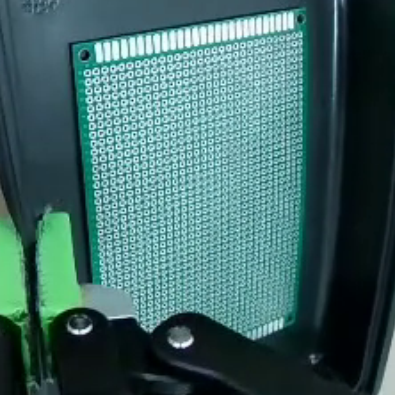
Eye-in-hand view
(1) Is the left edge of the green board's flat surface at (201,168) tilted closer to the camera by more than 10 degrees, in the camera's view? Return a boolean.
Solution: True
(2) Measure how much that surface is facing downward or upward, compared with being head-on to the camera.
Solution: 22 degrees downward.
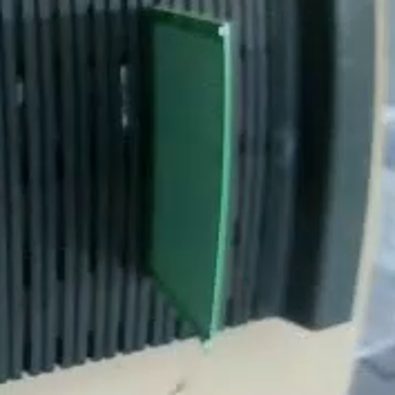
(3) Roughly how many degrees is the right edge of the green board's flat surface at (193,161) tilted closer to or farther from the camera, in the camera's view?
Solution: 66 degrees closer to the camera.
